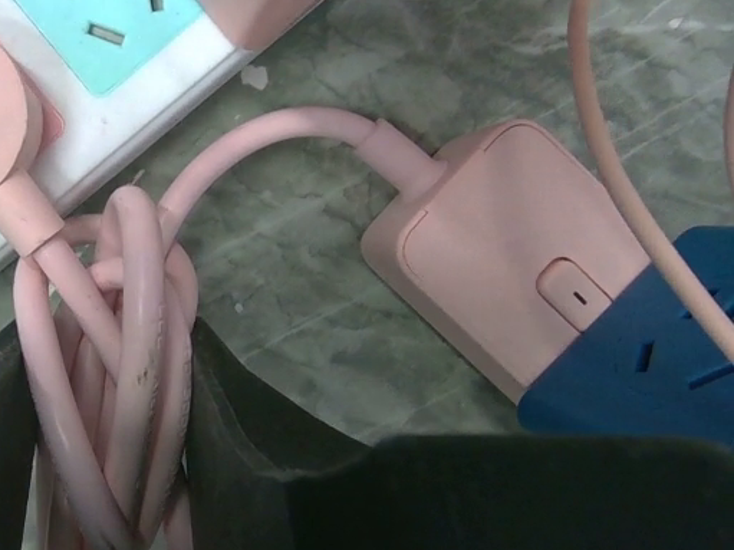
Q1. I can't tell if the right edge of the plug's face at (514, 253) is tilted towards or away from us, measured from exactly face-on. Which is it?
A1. Away.

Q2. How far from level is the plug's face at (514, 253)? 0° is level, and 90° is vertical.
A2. 7 deg.

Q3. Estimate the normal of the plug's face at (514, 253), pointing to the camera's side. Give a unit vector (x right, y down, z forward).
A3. (0.23, 0.06, -0.97)

